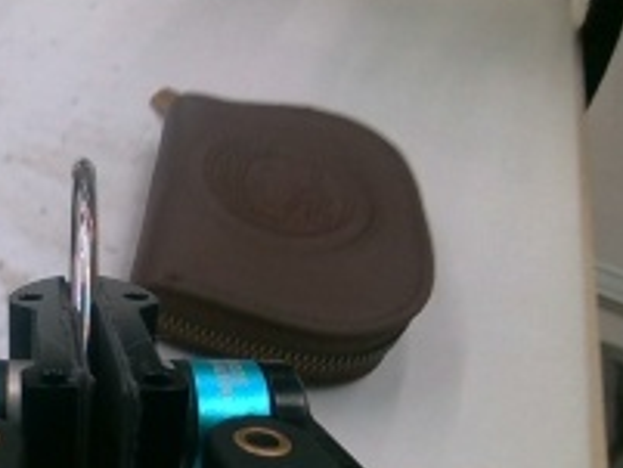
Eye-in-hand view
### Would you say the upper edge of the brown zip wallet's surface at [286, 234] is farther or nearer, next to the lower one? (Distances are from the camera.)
Farther

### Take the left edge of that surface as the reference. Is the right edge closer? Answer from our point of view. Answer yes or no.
No

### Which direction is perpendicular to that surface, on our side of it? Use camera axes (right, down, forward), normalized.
[0.32, -0.69, -0.64]

